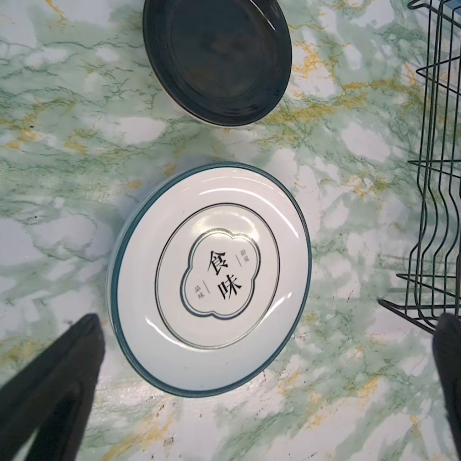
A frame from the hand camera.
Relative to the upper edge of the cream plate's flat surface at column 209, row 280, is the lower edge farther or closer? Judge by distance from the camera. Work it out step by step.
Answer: Normal (right, down, forward): x=0.41, y=0.16, z=-0.90
Result: farther
